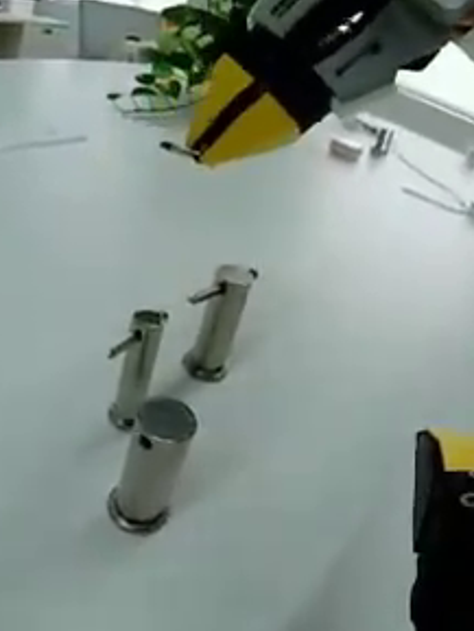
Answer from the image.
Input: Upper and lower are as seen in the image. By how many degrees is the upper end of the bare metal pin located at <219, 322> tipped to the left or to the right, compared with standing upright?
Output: 3° left
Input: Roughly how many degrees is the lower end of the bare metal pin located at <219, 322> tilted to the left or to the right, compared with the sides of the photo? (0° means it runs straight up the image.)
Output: 16° left
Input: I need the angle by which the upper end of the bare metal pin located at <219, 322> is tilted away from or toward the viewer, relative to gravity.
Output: 2° toward
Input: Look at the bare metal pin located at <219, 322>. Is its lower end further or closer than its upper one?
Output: further
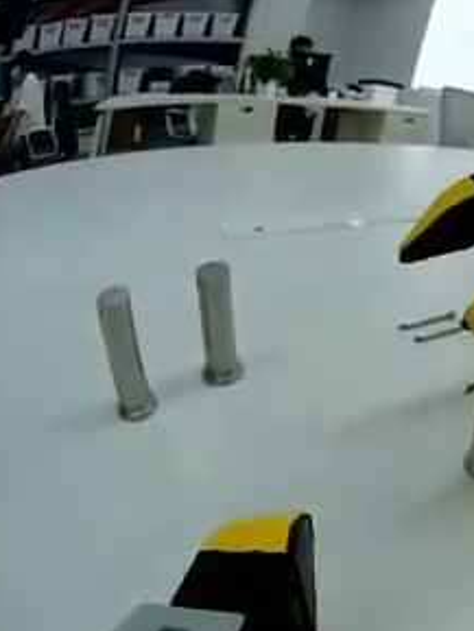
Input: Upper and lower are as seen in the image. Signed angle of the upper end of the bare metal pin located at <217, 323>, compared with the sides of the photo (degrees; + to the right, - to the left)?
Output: -6
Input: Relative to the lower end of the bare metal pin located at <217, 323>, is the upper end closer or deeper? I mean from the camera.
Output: closer
